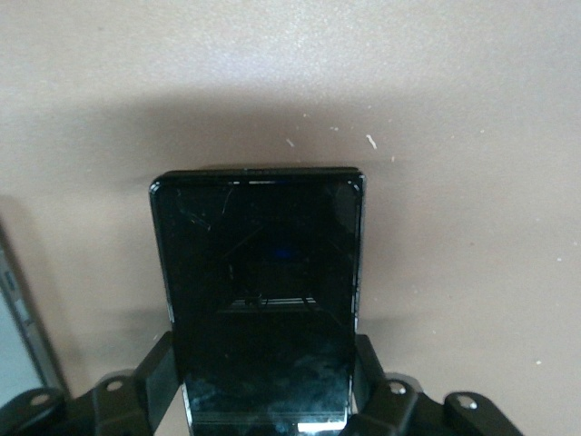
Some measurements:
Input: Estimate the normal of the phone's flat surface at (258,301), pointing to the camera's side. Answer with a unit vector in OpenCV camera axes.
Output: (0.01, 0.31, -0.95)
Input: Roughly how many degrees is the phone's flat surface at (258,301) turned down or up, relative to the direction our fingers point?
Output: 12 degrees down
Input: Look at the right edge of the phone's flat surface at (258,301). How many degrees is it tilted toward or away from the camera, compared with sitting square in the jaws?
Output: 0 degrees
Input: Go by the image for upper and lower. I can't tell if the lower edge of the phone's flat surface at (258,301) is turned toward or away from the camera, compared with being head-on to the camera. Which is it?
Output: Away
